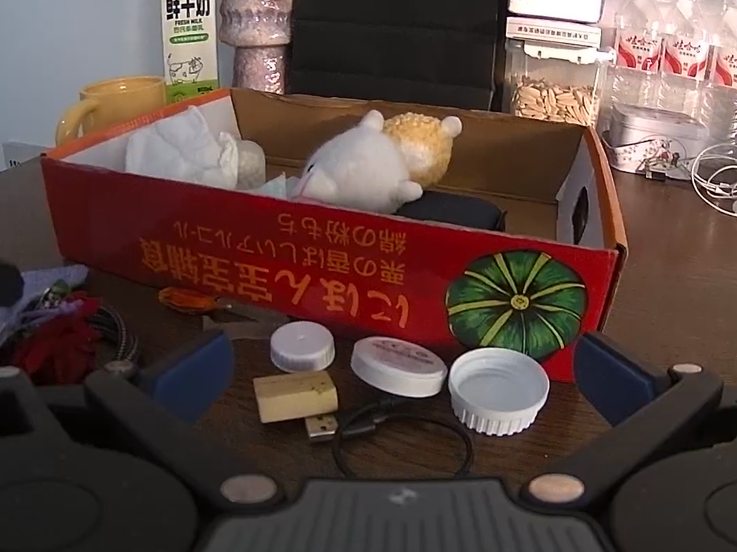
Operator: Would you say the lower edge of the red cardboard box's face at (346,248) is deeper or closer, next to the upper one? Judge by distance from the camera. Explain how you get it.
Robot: Normal (right, down, forward): (-0.33, 0.51, -0.80)
Result: Deeper
